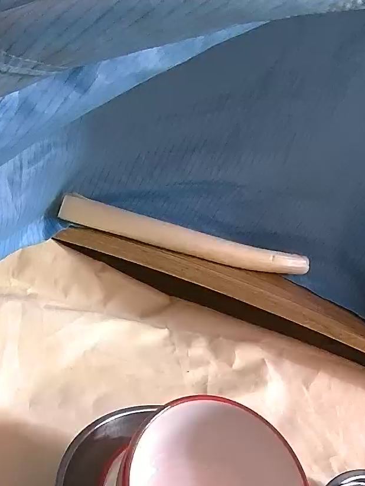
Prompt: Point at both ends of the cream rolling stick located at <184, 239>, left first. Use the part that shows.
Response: <59, 211> and <306, 276>

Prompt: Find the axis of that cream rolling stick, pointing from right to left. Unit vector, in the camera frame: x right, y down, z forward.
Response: [-0.91, -0.24, -0.35]

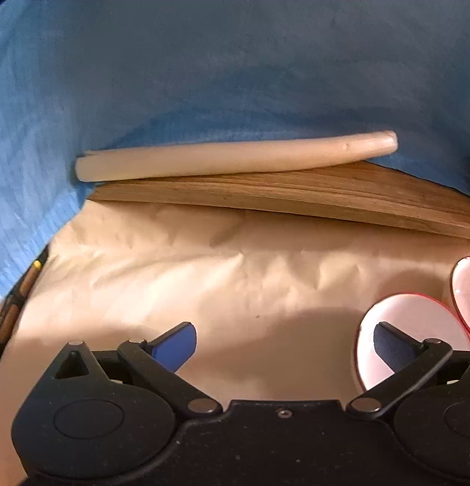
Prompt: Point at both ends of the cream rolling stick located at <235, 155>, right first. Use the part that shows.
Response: <397, 155> and <76, 179>

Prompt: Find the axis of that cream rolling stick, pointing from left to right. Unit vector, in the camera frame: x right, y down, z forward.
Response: [0.99, -0.10, 0.03]

